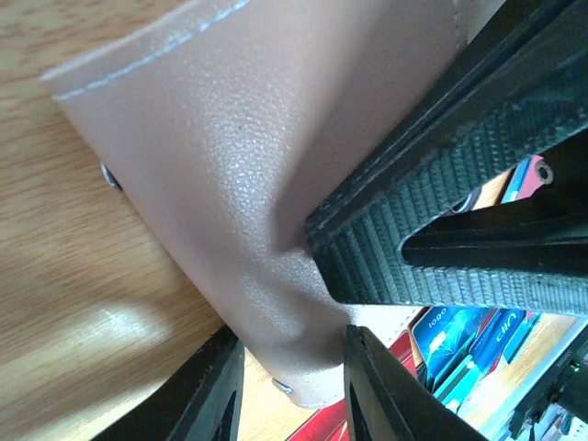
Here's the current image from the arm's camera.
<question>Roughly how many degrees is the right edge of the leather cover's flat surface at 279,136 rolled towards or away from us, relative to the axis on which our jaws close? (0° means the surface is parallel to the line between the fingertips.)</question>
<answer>21 degrees away from us</answer>
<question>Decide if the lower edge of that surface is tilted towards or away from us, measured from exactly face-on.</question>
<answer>away from us</answer>
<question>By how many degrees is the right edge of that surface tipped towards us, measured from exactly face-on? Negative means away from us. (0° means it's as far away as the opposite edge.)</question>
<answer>-19</answer>
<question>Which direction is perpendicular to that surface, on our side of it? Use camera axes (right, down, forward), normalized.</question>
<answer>x=0.36, y=0.36, z=-0.86</answer>
